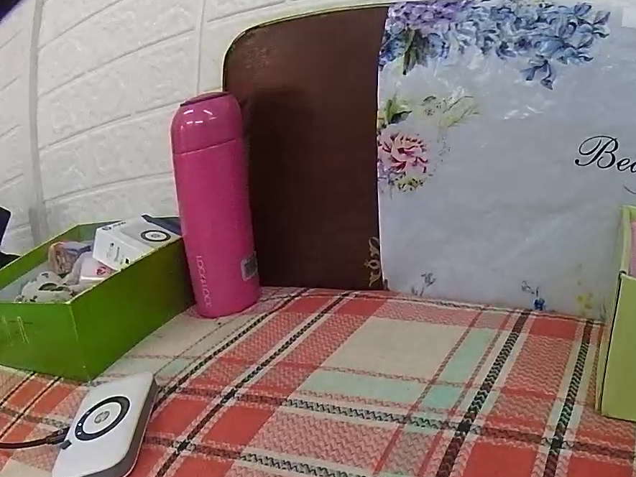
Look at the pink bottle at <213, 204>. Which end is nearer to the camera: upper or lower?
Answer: upper
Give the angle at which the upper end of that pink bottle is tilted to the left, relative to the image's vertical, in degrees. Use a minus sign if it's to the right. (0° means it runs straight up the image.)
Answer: 6
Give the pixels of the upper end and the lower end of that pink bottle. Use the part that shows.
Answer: <206, 93> and <231, 314>
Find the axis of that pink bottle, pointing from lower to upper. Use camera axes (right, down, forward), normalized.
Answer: (-0.11, -0.95, -0.29)
